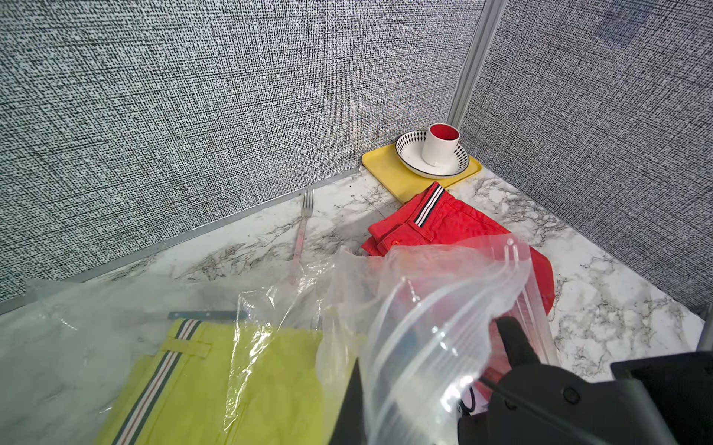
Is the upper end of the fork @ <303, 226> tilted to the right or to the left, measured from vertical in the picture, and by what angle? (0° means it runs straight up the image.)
Right by 12°.
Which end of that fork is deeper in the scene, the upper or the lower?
Upper.
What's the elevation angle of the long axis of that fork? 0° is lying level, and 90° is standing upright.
0°.
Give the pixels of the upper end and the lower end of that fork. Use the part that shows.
<310, 189> and <295, 264>
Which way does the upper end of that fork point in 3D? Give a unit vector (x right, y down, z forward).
[0.03, -0.75, 0.67]
